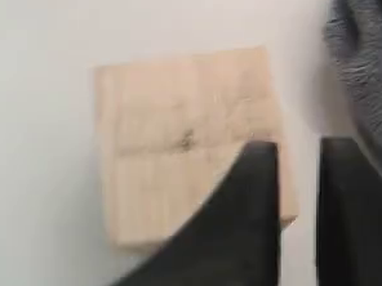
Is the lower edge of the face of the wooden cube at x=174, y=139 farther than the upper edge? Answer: no
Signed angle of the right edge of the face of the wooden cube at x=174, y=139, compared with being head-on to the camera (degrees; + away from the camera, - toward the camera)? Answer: -5
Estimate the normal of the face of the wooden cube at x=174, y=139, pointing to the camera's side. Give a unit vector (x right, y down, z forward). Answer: x=-0.06, y=-0.22, z=-0.97
